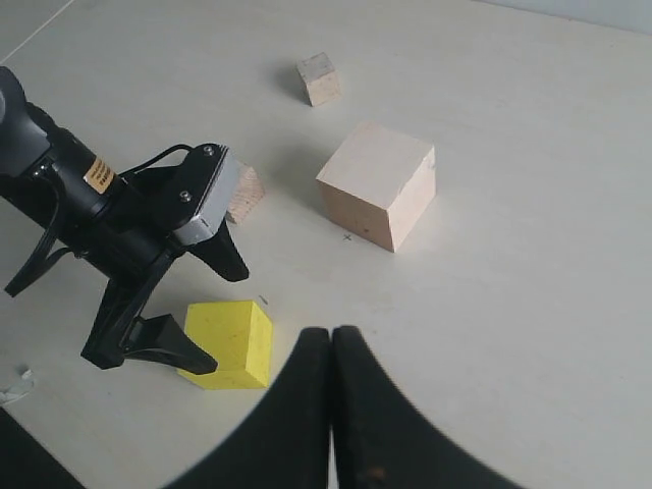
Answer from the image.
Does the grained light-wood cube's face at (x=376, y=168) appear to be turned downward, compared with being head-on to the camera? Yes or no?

No.

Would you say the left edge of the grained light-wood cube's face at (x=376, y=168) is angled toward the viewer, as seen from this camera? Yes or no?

No.

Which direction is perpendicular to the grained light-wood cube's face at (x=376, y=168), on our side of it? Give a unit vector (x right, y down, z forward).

[-0.20, -0.48, -0.85]

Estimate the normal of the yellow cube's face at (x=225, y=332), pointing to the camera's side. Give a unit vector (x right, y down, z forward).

[-0.20, -0.48, -0.86]

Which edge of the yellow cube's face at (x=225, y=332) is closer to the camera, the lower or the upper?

Lower.

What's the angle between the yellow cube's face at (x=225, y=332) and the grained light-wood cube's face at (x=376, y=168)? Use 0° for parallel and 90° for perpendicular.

1 degree.

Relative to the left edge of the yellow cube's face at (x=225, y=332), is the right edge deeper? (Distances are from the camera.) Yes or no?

No.

